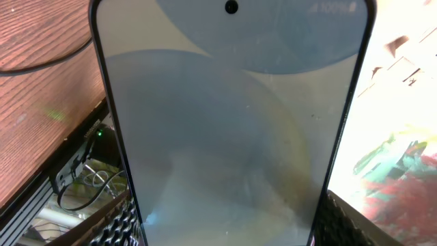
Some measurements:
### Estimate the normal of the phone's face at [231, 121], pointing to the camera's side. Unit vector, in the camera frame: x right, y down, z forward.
x=-0.04, y=0.42, z=-0.91

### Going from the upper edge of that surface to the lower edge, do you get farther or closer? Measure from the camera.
Farther.

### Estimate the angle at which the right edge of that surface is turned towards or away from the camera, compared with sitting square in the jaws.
Towards by 2°.

